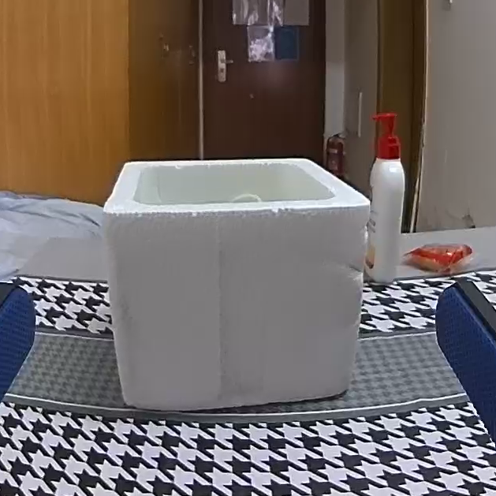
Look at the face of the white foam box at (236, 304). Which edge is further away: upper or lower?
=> the lower edge
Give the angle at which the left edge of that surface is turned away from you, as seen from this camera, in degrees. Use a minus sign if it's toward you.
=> -9
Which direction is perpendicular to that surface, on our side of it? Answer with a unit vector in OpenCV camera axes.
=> [0.16, 0.36, -0.92]
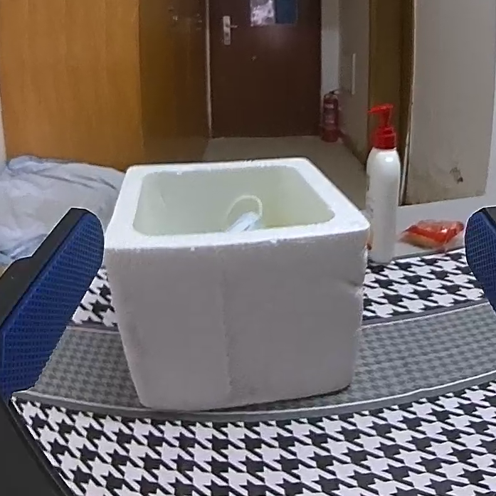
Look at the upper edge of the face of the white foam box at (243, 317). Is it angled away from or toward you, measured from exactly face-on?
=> toward me
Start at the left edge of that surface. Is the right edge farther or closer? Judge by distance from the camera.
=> farther
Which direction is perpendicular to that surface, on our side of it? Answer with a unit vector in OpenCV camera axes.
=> [0.16, 0.47, -0.87]
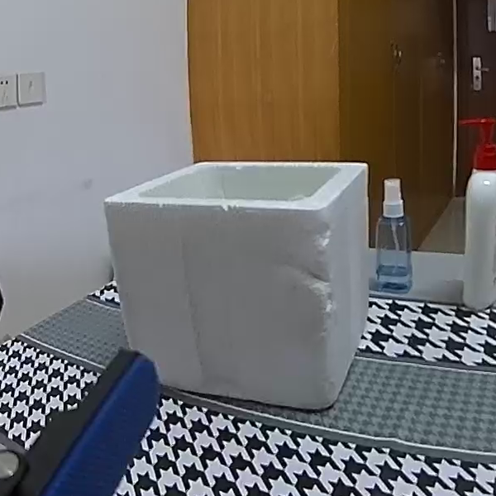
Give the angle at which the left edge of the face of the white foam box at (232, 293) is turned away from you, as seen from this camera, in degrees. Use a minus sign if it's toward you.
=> 25
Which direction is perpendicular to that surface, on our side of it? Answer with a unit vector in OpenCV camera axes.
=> [-0.36, 0.33, -0.87]
